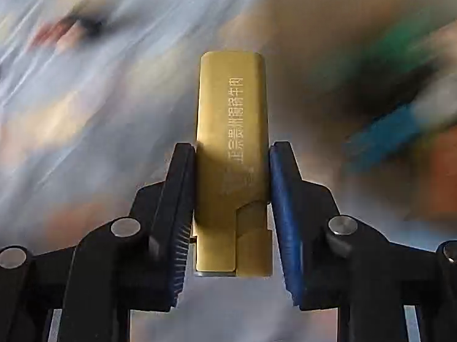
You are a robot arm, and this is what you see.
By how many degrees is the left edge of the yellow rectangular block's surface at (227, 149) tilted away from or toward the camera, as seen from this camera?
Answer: 0°
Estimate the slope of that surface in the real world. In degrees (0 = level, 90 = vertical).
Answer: 7°
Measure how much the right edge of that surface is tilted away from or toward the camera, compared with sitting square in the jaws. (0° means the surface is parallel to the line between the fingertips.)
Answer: 0°
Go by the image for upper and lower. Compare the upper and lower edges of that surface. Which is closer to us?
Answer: the lower edge
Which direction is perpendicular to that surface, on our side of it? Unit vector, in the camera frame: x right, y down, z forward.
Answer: (0.00, -0.31, -0.95)
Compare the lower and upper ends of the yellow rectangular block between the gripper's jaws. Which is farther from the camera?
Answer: the upper end
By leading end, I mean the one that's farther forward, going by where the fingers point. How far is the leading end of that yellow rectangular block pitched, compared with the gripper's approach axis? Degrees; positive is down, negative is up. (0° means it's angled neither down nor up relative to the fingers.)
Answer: -40
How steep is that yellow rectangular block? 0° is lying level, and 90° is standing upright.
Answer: 7°
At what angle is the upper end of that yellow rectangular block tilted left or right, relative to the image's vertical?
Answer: 0°
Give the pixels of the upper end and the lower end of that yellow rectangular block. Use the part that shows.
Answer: (231, 50) and (230, 277)
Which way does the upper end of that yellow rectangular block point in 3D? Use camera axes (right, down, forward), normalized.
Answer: (0.01, -0.95, 0.30)
